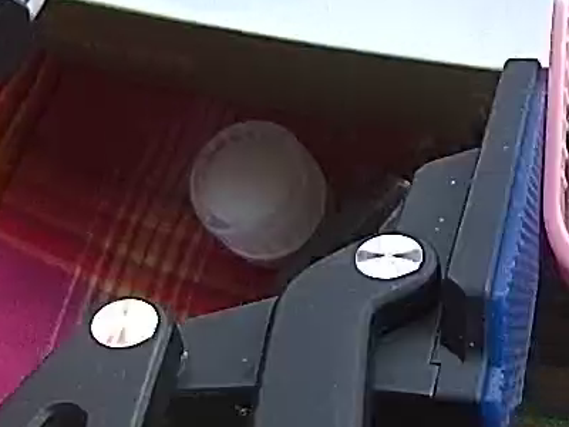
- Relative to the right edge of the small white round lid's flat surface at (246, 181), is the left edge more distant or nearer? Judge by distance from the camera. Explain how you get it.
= Normal (right, down, forward): x=-0.39, y=-0.38, z=-0.84
Result: more distant
